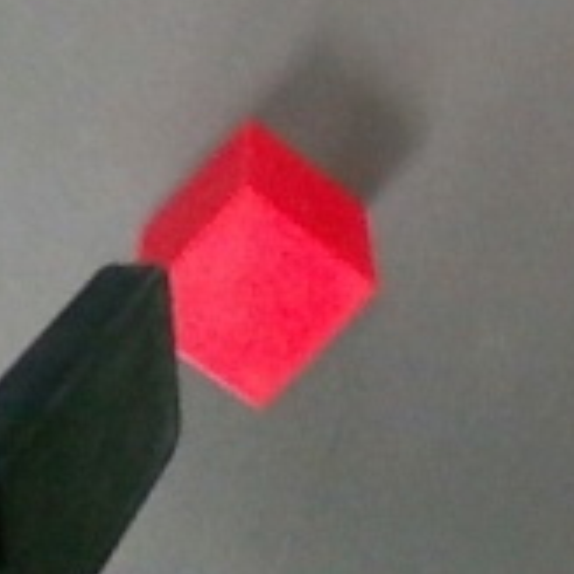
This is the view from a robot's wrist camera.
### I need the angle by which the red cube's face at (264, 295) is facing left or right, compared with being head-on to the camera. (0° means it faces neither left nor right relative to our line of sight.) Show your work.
Normal (right, down, forward): x=0.00, y=0.31, z=-0.95
Result: 1 deg left

